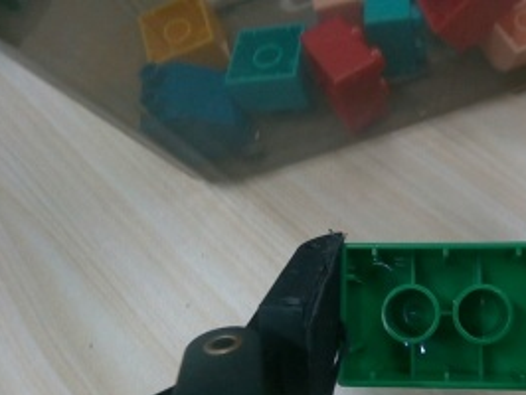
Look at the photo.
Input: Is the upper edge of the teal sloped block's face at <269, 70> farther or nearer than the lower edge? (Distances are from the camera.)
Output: nearer
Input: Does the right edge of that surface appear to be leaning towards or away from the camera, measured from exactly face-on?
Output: away
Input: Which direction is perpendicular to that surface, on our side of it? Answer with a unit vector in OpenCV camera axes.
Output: (0.20, 0.87, -0.45)
